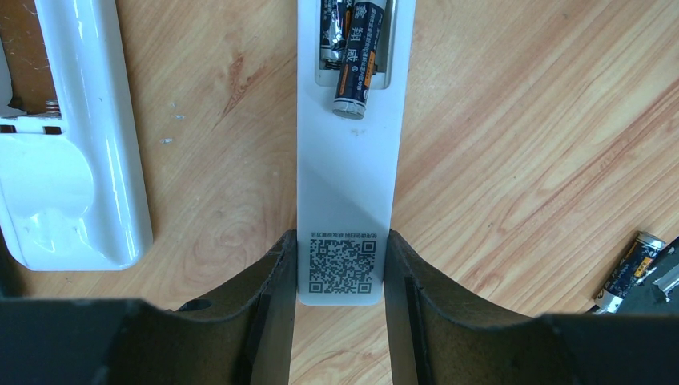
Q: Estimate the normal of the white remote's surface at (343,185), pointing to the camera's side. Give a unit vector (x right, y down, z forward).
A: x=0.04, y=0.33, z=-0.94
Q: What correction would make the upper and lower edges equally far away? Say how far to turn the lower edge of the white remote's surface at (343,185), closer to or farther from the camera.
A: Turn it closer to the camera by 18 deg
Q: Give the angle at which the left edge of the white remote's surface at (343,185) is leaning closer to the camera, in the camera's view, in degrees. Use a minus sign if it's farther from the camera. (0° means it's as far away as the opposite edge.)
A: 3
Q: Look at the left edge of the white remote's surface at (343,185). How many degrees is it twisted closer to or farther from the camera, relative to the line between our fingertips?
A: Closer to the camera by 3 deg
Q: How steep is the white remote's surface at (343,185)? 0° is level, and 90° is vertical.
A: 2 deg
